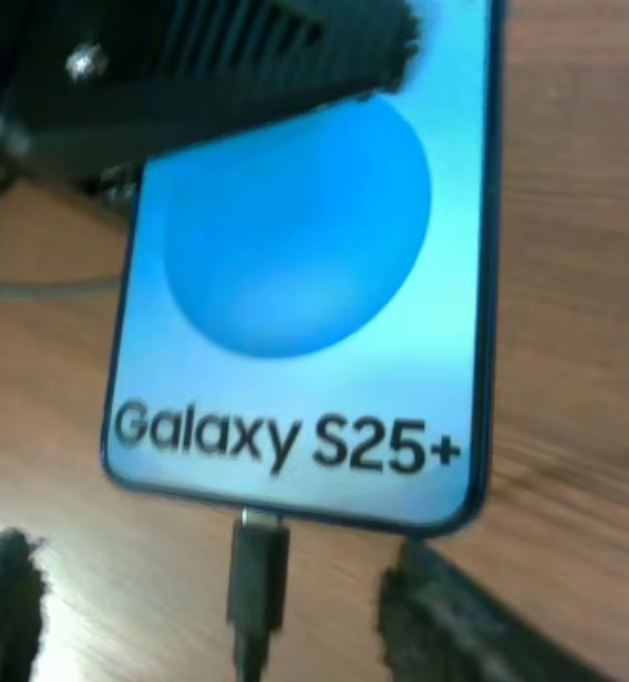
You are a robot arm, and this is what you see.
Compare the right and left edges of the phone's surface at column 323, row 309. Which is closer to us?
Right
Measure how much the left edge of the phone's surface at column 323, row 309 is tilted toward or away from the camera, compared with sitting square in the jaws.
Away by 28°
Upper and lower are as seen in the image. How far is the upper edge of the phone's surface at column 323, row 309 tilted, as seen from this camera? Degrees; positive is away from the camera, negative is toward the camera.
16
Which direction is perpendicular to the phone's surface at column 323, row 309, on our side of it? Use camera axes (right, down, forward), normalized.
[-0.33, -0.21, -0.92]
